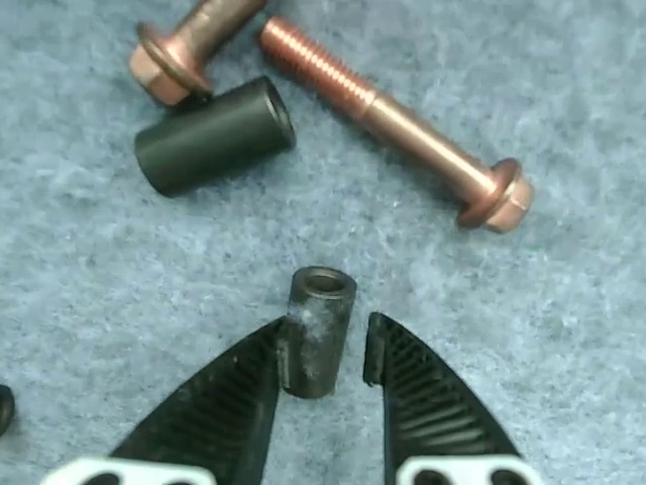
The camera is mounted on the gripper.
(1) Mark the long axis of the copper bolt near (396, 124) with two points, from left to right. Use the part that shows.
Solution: (264, 27) and (524, 217)
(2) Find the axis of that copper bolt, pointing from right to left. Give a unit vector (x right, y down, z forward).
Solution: x=-0.82, y=-0.56, z=-0.10
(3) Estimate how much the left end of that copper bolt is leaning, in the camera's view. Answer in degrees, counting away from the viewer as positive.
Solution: -5
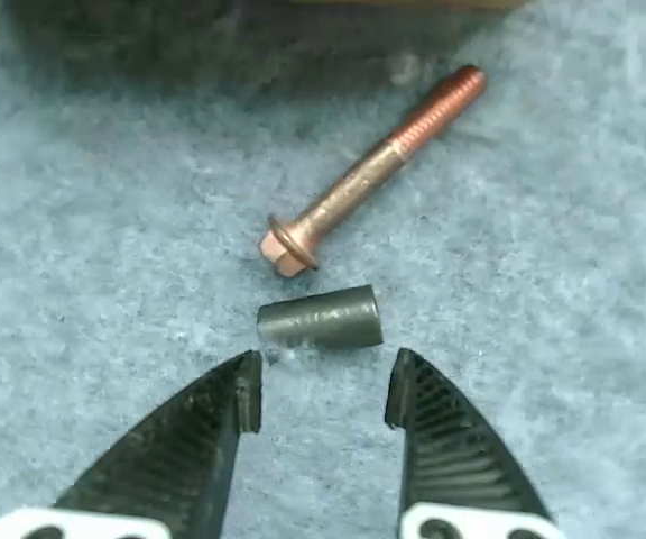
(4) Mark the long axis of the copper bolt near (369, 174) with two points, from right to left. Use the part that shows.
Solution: (481, 71) and (271, 264)
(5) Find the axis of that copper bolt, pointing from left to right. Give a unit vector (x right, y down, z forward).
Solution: x=0.74, y=-0.67, z=-0.09
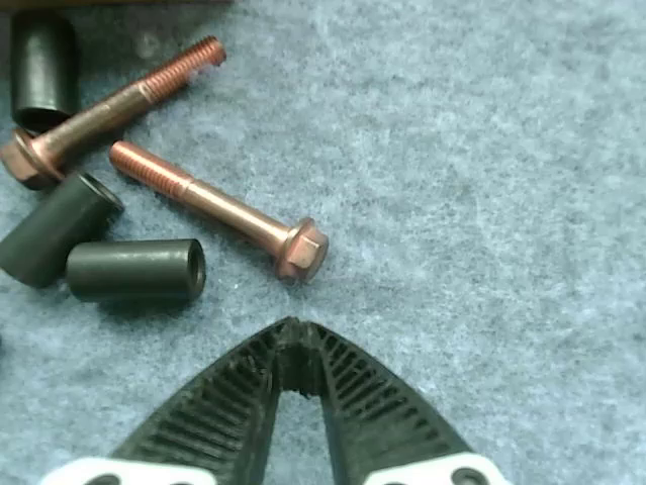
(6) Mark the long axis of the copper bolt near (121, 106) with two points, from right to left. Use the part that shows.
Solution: (221, 45) and (11, 173)
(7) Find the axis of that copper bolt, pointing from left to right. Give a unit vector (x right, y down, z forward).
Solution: x=0.78, y=-0.59, z=0.20
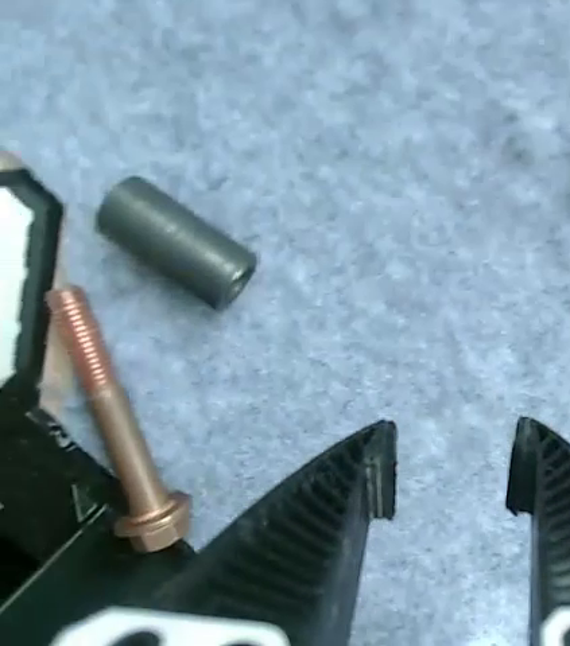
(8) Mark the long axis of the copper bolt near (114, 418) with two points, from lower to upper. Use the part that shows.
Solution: (165, 547) and (63, 287)
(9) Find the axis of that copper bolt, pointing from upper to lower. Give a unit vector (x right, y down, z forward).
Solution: x=0.30, y=0.95, z=0.10
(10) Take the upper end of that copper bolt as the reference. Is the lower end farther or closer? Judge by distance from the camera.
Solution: farther
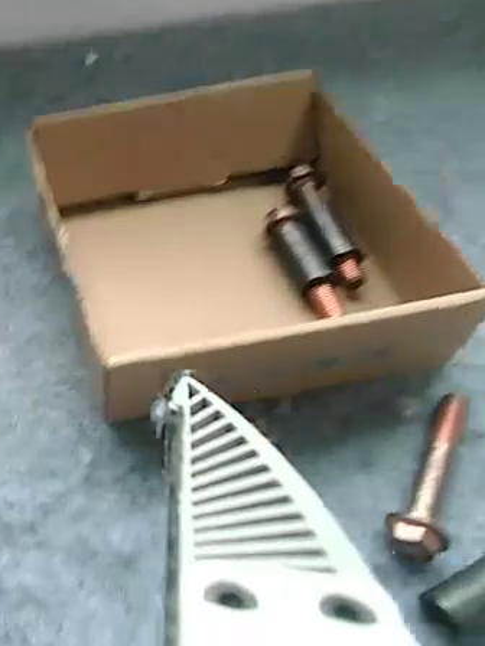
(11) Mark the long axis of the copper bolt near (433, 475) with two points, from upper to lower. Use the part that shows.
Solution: (455, 394) and (410, 558)
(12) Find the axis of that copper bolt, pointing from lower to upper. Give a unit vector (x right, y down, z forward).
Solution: x=0.36, y=-0.63, z=0.69
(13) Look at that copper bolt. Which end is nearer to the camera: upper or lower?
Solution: the lower end
